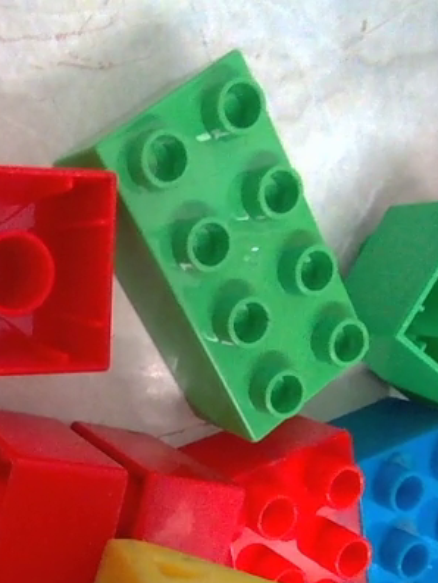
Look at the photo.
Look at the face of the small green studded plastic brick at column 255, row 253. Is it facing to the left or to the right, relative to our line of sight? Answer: to the right
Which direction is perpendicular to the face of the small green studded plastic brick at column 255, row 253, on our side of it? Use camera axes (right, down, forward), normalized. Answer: [0.57, 0.09, -0.82]
